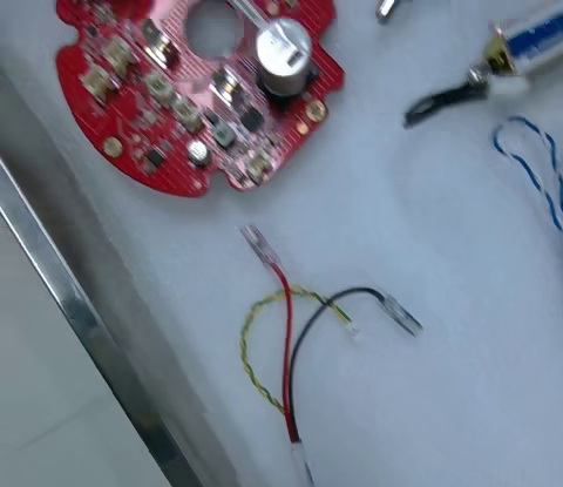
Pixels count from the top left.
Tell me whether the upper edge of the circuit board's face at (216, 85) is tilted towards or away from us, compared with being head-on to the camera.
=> away
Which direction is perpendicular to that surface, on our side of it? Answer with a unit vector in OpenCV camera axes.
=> x=0.02, y=-0.09, z=-1.00
